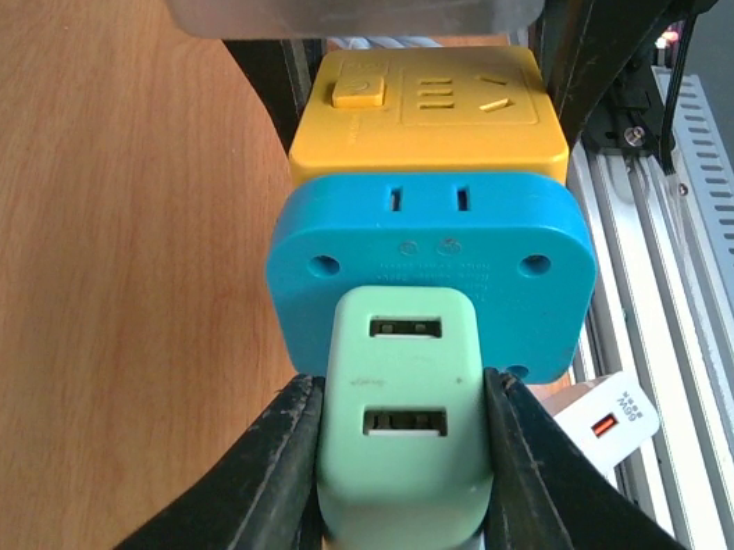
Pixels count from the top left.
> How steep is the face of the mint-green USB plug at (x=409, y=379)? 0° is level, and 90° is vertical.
26 degrees
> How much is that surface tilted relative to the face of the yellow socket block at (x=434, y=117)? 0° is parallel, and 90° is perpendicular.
3 degrees
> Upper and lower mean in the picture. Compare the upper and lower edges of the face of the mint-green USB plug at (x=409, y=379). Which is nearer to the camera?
the lower edge
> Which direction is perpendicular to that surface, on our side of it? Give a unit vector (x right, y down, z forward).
x=-0.02, y=-0.68, z=-0.74
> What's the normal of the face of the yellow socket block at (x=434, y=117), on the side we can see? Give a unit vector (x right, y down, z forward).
x=-0.08, y=-0.67, z=-0.74
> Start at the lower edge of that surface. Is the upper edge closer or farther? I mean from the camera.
farther
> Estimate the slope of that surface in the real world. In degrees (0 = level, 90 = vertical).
27 degrees
